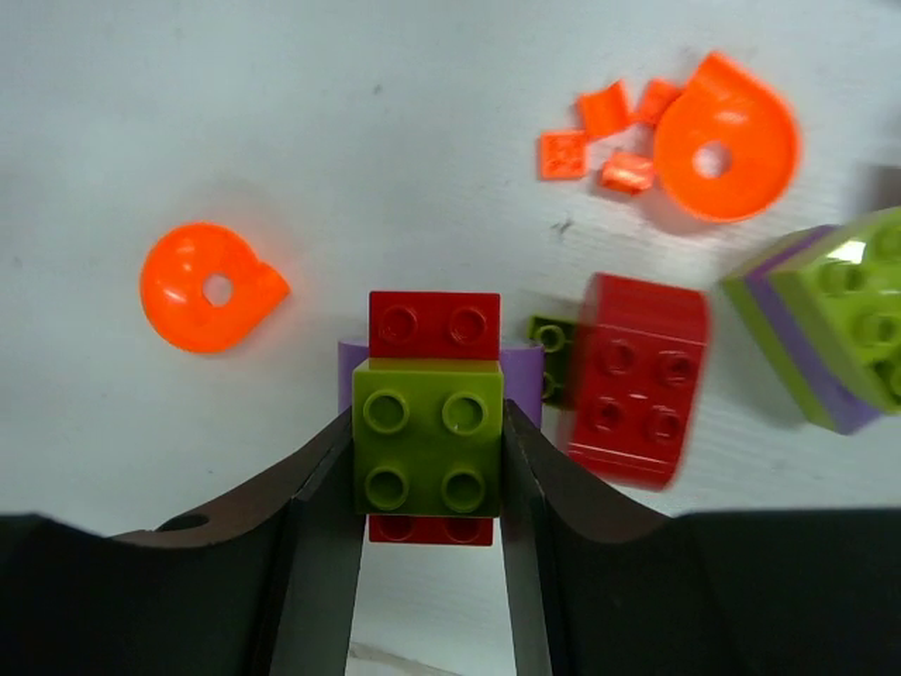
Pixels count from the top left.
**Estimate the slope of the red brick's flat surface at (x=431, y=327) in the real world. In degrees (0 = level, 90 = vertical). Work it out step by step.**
Normal (right, down, forward): (-0.01, -0.03, -1.00)
Up: (-0.09, 0.06, -0.99)
Result: 7°

